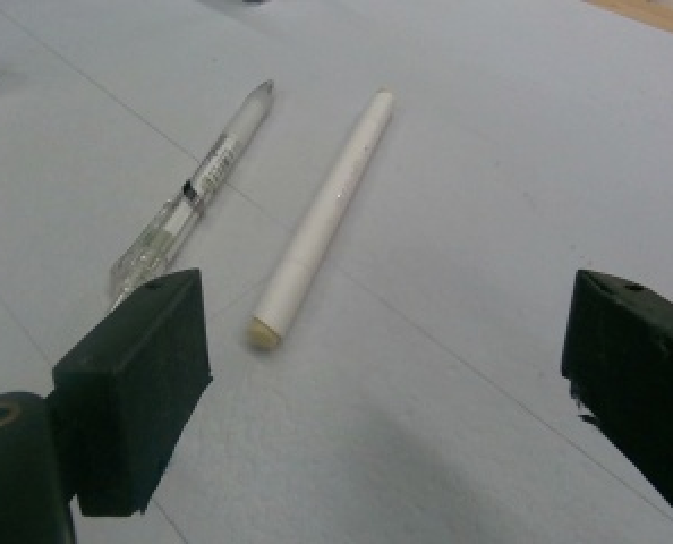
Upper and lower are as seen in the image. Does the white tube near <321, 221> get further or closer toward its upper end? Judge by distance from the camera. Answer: further
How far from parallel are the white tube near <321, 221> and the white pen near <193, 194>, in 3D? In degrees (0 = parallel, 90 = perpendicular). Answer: 2°
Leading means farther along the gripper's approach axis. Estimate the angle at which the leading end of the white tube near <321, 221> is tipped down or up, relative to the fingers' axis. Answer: 32° up
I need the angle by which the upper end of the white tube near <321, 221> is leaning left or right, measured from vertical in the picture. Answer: 27° right
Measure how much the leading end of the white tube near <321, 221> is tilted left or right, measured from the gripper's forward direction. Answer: 21° right
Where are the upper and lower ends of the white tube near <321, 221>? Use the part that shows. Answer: <387, 91> and <258, 346>
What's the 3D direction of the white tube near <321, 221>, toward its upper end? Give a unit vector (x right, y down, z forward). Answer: (0.32, -0.73, 0.61)
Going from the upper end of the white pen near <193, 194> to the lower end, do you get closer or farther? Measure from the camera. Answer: closer
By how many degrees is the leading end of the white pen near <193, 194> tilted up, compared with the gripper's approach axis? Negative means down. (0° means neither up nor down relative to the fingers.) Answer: 33
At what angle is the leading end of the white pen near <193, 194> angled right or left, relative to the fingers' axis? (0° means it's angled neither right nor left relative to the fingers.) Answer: 20° right
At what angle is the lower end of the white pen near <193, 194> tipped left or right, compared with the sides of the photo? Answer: 36° left
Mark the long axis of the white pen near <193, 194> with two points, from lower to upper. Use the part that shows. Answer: <110, 308> and <274, 83>
